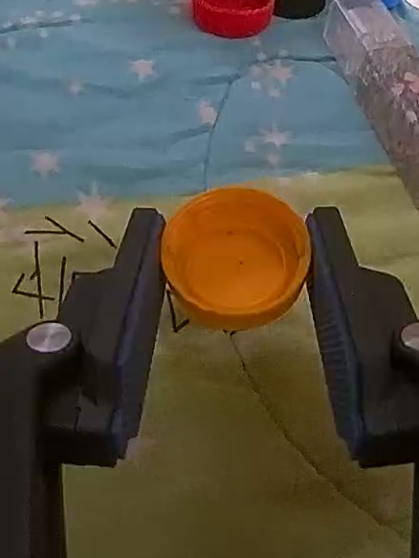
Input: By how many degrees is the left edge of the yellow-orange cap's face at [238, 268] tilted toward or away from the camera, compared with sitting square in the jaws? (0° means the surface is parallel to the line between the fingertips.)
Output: 0 degrees
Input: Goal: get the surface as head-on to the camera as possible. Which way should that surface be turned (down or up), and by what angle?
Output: turn it down by 24 degrees
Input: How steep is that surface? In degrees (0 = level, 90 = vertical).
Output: 7 degrees
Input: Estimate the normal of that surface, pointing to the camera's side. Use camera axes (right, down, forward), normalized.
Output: (-0.03, -0.39, -0.92)
